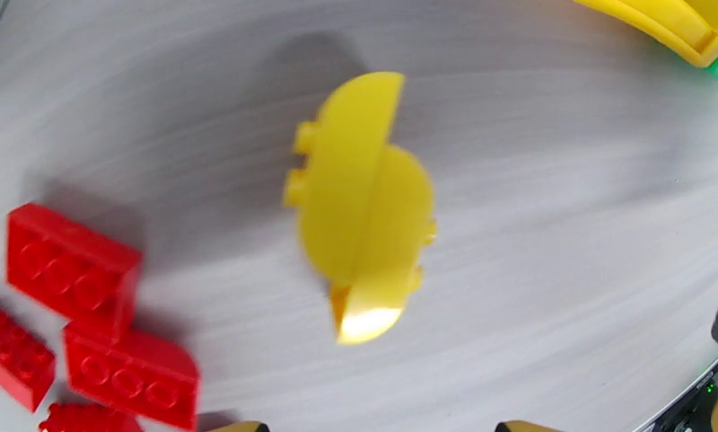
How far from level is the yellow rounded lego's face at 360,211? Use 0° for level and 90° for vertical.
0°
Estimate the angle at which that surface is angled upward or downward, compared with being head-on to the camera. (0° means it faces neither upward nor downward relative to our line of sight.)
13° down
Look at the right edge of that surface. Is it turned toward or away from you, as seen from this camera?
Away
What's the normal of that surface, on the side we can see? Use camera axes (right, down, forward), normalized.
x=0.18, y=0.23, z=-0.96
